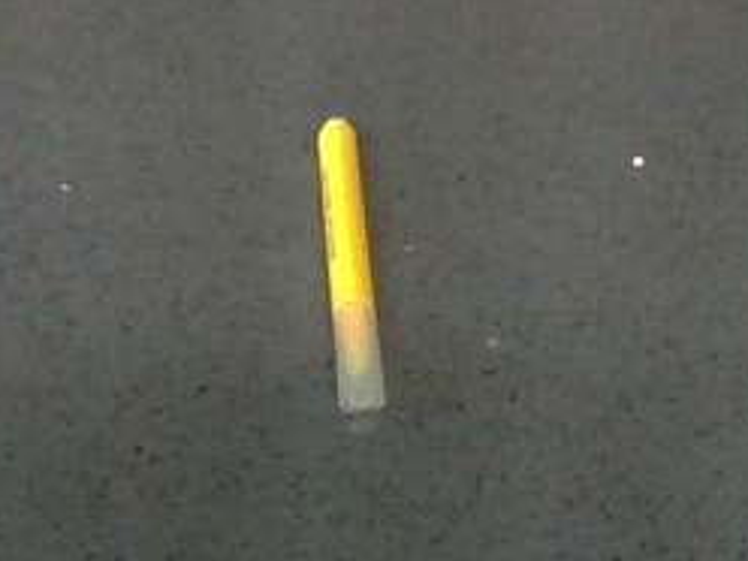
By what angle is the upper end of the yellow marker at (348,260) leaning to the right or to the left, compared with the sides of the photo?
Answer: Left by 6 deg
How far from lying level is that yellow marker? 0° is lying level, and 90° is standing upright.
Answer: 3 deg
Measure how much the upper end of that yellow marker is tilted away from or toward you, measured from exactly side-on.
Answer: Away by 41 deg
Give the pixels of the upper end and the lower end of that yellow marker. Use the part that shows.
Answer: (334,118) and (363,411)
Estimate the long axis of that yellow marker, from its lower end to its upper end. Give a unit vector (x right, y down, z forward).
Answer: [-0.09, -0.77, 0.63]
